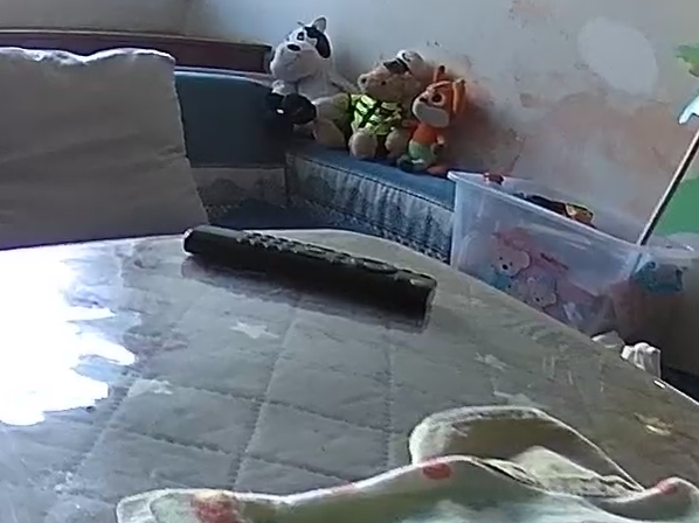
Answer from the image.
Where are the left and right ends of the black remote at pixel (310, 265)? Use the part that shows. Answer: (185, 237) and (433, 299)
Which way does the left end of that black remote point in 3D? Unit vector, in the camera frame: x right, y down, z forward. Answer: [-0.96, -0.24, 0.17]
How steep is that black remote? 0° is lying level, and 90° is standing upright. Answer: 1°
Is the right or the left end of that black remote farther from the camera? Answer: left
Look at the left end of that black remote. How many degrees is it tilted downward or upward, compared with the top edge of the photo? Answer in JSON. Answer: {"direction": "up", "degrees": 14}
